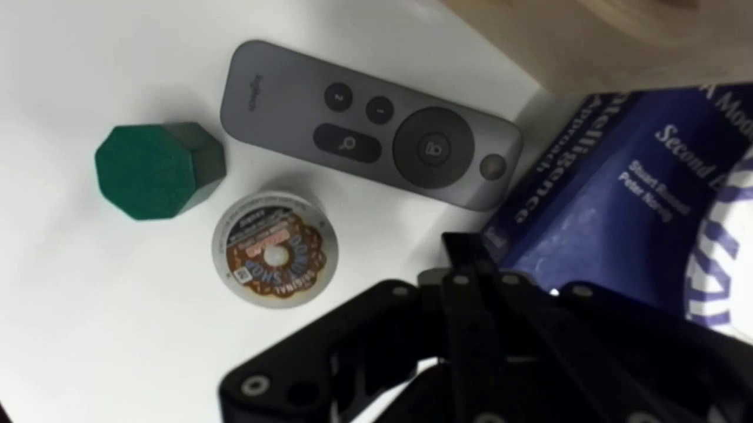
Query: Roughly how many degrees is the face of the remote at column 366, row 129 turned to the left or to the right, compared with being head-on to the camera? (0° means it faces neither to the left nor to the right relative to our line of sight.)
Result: 0 degrees.
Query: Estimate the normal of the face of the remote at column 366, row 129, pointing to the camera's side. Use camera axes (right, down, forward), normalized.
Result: [0.02, 0.25, -0.97]
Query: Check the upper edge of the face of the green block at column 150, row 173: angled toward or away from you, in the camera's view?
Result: Toward.
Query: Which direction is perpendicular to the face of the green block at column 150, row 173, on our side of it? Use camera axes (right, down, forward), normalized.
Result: [0.07, 0.24, -0.97]
